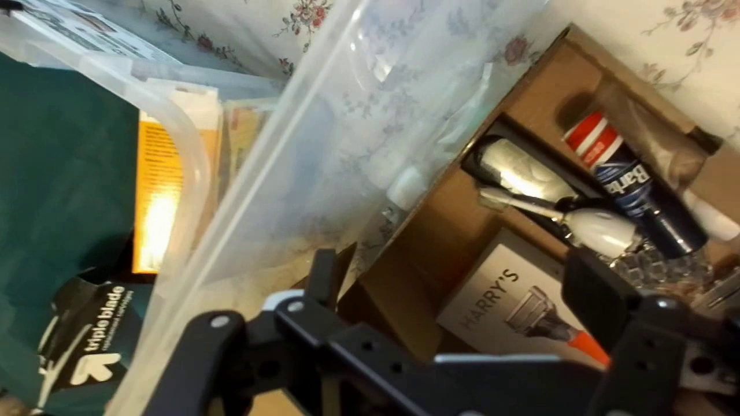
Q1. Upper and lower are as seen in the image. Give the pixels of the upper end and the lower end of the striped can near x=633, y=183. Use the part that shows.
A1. x=579, y=122 and x=693, y=251

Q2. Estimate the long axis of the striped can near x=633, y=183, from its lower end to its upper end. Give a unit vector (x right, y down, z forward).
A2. x=-0.62, y=-0.78, z=0.11

